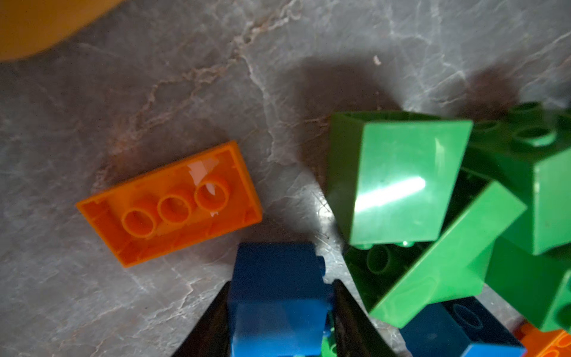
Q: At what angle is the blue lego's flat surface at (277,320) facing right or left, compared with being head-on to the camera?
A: 6 deg right.
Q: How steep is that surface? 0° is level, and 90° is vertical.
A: 6 deg.
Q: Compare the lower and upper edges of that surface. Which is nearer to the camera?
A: Upper.
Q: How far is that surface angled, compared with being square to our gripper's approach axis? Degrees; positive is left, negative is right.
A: -4
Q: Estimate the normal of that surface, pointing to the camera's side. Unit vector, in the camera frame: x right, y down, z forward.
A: (0.10, 0.27, -0.96)
